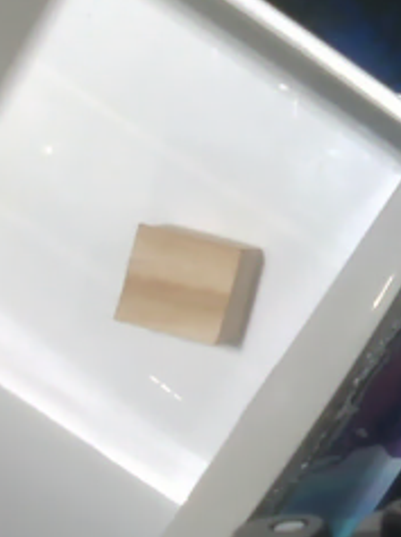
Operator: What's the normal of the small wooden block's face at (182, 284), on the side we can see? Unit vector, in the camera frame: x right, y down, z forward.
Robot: x=-0.20, y=-0.04, z=-0.98
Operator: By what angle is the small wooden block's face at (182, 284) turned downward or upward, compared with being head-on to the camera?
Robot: up by 1 deg
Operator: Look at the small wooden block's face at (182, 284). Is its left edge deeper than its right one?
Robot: yes
